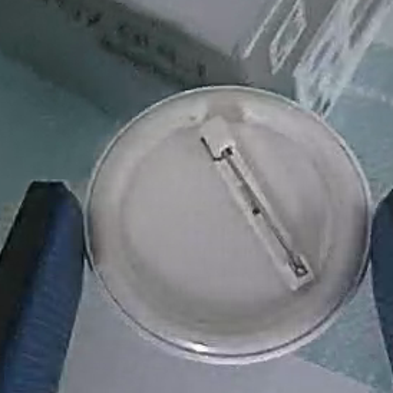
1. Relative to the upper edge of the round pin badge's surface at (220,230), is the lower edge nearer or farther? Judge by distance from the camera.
nearer
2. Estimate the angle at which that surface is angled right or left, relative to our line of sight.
0 degrees
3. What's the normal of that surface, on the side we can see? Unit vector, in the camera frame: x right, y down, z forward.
[-0.03, -0.19, -0.98]
